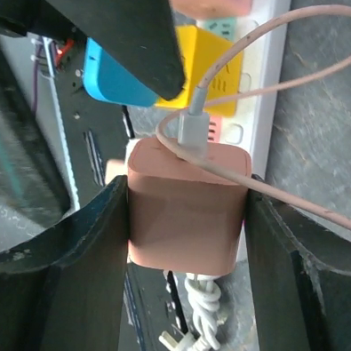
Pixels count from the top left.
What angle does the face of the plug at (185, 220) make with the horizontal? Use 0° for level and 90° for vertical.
43 degrees
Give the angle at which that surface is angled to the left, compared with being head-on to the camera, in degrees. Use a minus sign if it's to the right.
9
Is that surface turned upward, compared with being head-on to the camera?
no
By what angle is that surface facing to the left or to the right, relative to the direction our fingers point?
6 degrees to the left
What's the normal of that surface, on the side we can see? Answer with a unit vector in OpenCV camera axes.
(-0.14, 0.52, -0.84)
